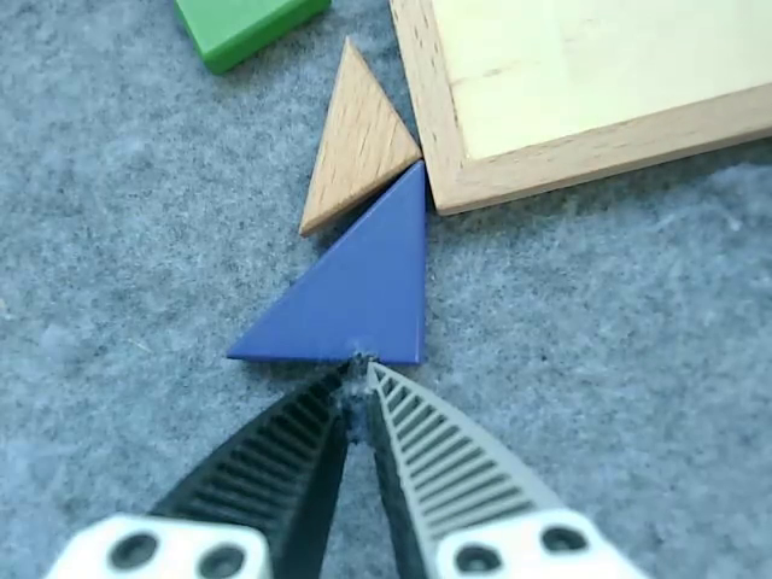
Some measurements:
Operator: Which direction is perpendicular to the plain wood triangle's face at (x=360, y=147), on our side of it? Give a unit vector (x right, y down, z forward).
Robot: (-0.15, -0.06, -0.99)
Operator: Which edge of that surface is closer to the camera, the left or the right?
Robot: The right edge.
